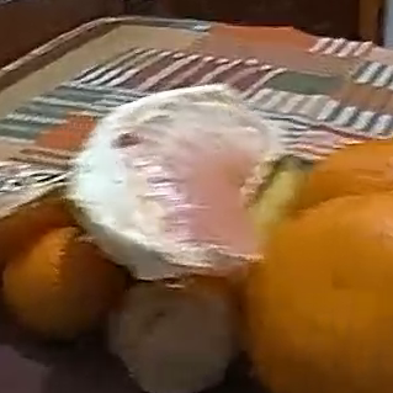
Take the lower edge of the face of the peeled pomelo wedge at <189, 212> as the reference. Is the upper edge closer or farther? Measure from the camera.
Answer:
farther
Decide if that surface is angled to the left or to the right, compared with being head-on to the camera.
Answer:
to the right
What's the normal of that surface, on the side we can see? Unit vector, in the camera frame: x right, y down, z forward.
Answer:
x=0.36, y=-0.81, z=-0.47
